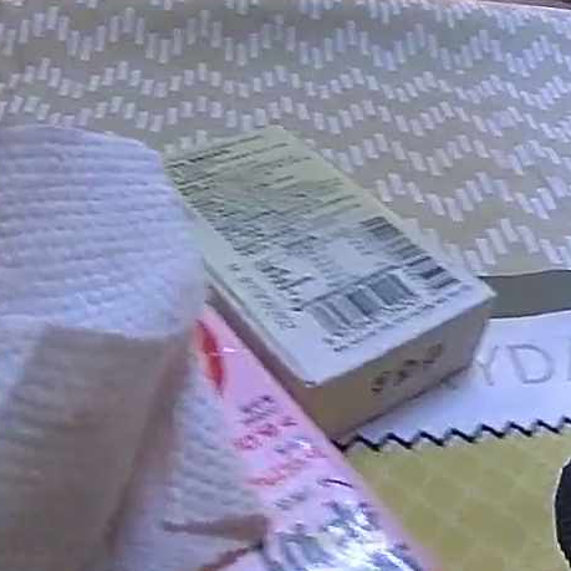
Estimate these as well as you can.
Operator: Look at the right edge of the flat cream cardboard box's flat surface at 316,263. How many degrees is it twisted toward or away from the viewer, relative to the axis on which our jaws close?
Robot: 2 degrees away
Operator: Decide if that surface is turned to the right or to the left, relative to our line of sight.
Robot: right
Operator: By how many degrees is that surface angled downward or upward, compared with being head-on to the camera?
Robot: 50 degrees up
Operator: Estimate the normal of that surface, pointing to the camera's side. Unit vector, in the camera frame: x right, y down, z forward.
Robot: [0.09, -0.74, -0.66]
